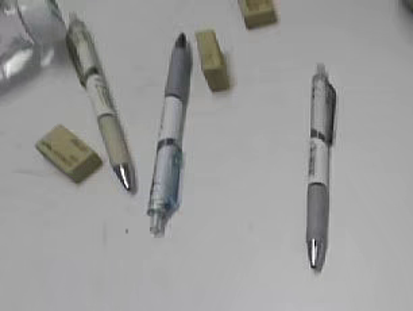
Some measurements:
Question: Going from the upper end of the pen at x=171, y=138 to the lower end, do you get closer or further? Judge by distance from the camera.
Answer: closer

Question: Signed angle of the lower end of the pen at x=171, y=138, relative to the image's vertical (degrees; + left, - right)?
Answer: 7

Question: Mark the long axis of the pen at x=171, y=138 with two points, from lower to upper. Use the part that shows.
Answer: x=158, y=236 and x=184, y=34

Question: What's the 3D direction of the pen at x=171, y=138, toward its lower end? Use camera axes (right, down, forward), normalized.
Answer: [-0.11, 0.84, -0.54]

